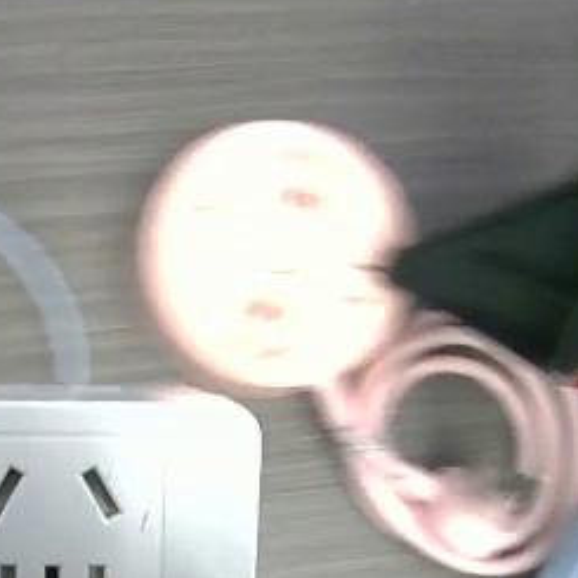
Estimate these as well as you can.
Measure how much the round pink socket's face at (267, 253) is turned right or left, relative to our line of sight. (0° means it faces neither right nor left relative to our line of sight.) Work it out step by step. Normal (right, down, forward): [0.32, -0.22, -0.92]
Result: right by 18 degrees
